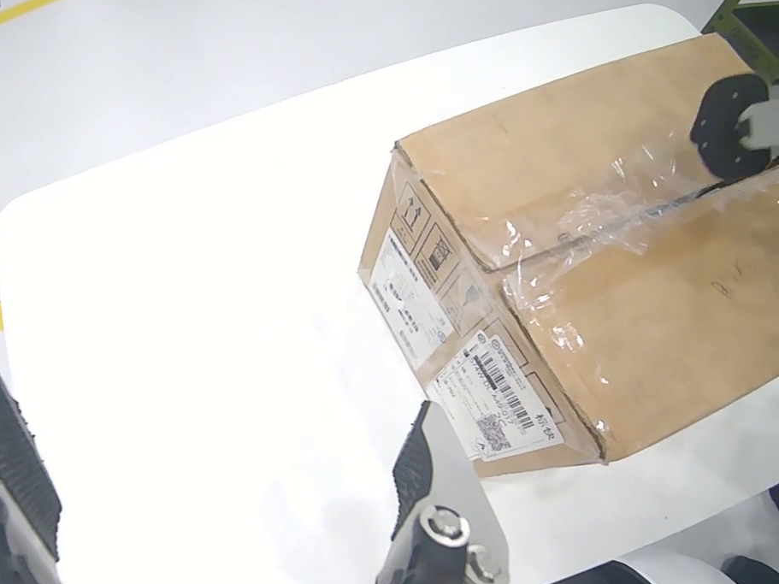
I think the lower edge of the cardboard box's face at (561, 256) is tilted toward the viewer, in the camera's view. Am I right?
yes
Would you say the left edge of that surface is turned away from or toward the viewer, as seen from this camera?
toward
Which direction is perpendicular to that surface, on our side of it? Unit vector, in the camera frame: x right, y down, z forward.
x=0.22, y=-0.46, z=-0.86
